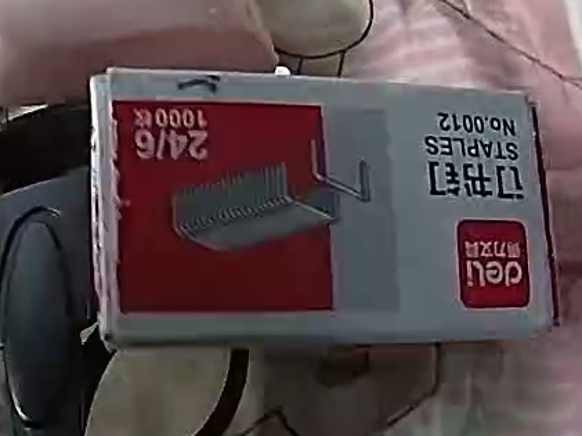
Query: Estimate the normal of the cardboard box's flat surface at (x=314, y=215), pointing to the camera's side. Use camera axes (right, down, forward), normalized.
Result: (0.23, -0.23, -0.95)
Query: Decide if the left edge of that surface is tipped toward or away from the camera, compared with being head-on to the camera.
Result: Toward the camera
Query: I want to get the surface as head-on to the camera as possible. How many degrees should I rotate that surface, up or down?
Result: Turn it 14° down
